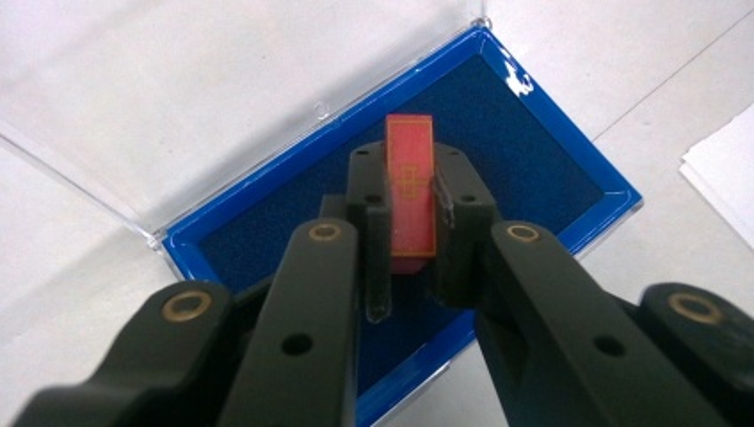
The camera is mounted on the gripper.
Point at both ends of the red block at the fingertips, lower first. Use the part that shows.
column 416, row 273 and column 408, row 113
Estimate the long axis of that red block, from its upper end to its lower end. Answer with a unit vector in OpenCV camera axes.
x=0.03, y=0.99, z=-0.14
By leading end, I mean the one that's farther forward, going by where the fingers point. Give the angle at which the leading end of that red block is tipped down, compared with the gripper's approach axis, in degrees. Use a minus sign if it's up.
-64
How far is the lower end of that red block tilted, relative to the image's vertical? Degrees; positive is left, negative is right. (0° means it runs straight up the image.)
-3
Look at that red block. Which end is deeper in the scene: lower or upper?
The upper end
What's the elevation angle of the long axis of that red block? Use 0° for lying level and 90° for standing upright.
5°
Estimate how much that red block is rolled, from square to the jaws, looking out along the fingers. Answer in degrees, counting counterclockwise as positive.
2
